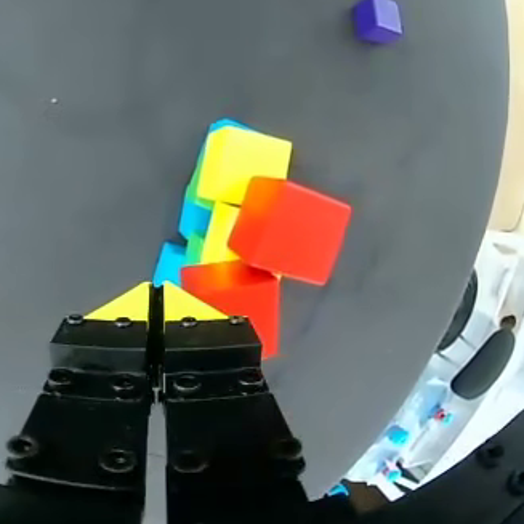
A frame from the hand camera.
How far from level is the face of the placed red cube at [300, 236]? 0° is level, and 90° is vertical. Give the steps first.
Normal (right, down, forward): [0.31, 0.33, -0.89]
Up: [0.36, 0.25, -0.90]
Result: 5°
